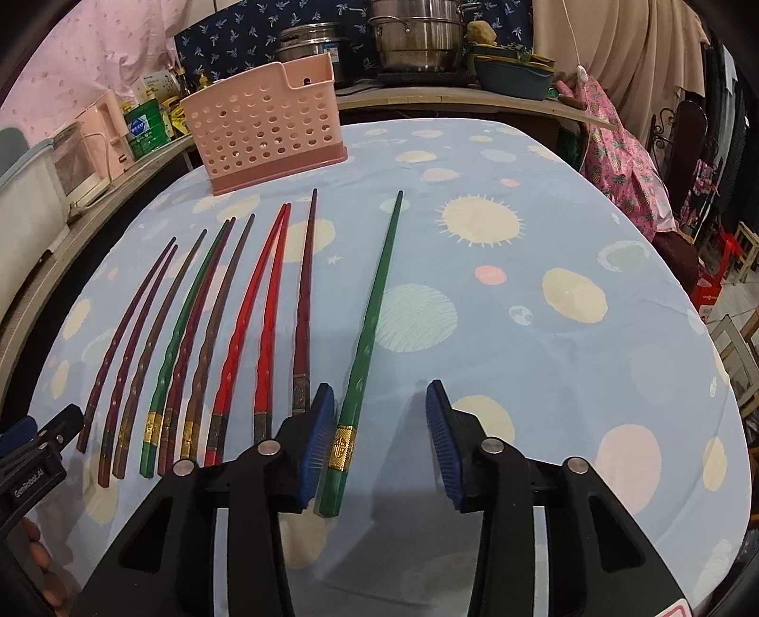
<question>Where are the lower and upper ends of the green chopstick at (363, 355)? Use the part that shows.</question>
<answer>(328, 517) and (401, 191)</answer>
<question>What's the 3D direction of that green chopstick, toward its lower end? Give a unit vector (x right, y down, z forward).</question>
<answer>[-0.16, 0.75, -0.64]</answer>
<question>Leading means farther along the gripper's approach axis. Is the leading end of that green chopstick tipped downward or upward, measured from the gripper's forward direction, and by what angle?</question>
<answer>37° up</answer>
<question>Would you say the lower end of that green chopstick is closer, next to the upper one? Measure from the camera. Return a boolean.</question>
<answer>true</answer>
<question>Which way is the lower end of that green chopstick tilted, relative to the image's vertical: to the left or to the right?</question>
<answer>left</answer>
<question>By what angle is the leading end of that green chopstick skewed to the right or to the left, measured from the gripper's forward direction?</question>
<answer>11° right</answer>
